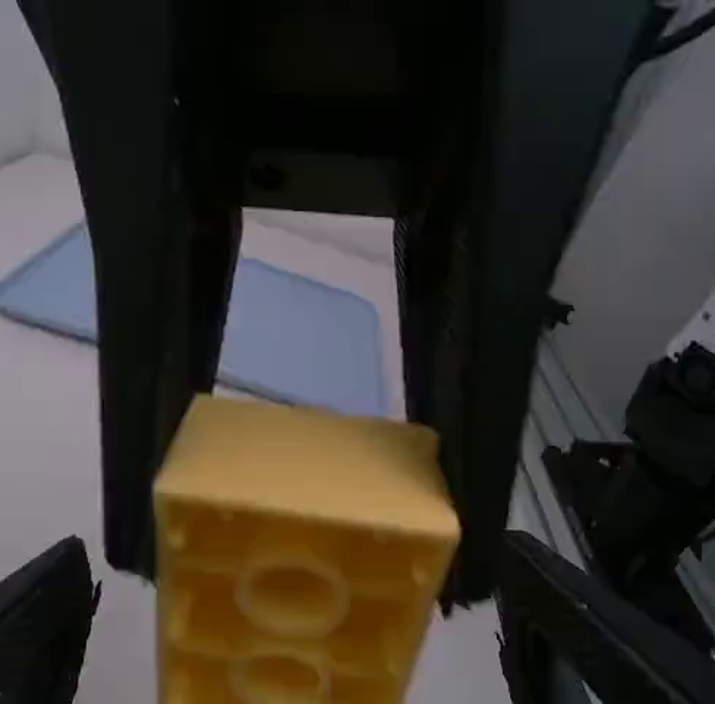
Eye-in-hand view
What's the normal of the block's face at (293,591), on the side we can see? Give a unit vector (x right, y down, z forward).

[0.06, 0.42, -0.91]

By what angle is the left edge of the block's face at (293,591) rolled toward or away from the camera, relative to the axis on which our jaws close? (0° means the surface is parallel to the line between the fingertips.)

Away from the camera by 3 degrees.

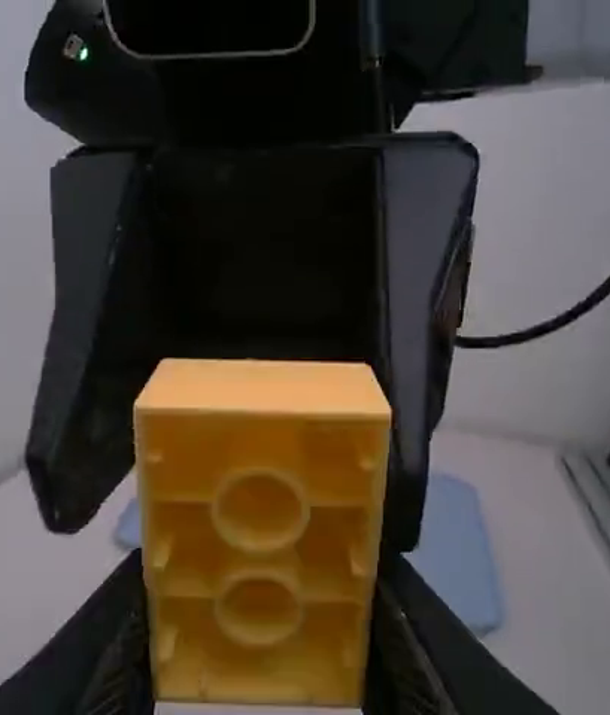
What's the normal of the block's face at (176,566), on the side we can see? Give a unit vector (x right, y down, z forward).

[0.07, 0.24, -0.97]

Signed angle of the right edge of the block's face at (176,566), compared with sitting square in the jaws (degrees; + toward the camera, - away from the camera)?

0

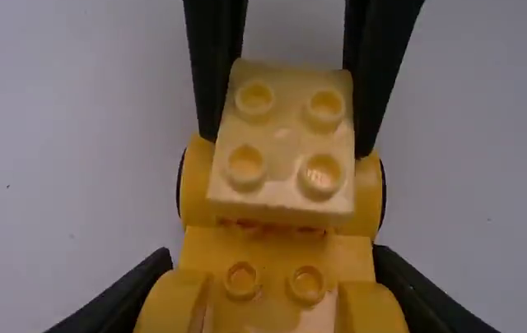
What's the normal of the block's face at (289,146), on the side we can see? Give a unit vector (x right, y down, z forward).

[-0.01, -0.34, -0.94]

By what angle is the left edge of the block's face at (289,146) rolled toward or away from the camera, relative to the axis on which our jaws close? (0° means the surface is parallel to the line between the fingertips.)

Toward the camera by 1 degree.

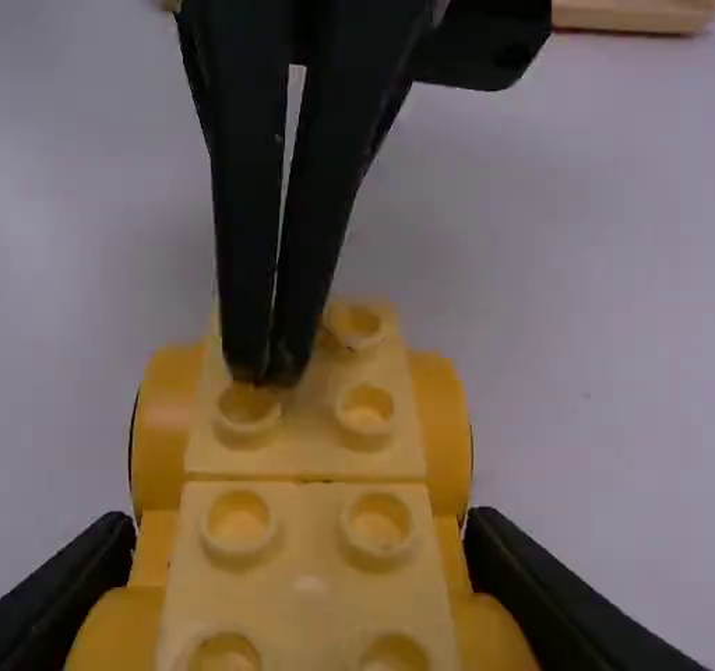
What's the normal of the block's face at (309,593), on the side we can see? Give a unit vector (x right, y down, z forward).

[0.07, -0.70, -0.72]

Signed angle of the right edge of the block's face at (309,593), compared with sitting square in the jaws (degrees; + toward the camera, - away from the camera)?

0

